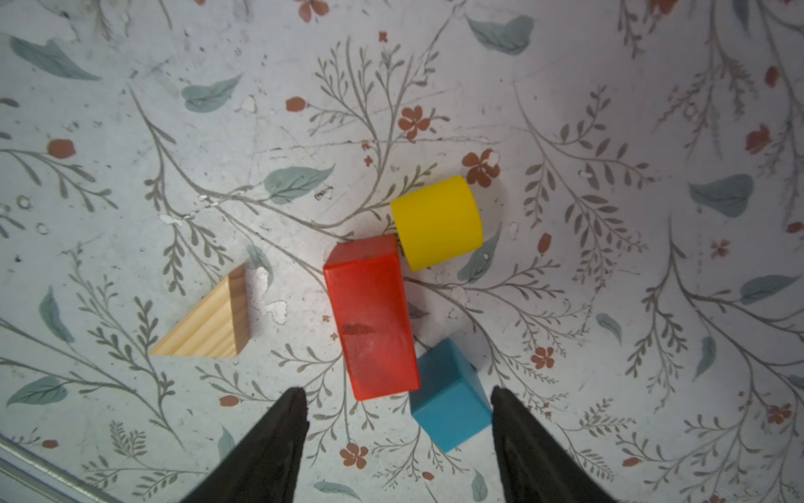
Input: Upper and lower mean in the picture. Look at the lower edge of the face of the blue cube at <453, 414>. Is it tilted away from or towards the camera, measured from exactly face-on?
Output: away from the camera
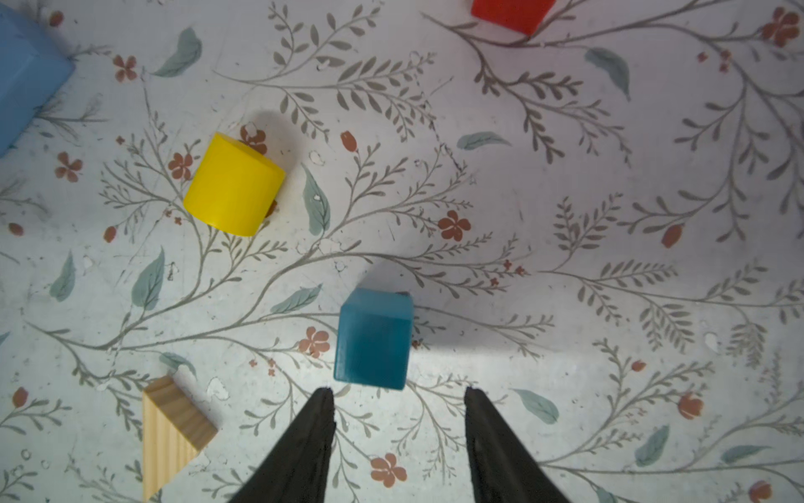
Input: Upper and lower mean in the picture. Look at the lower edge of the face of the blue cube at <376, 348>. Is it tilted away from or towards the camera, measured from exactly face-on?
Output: away from the camera
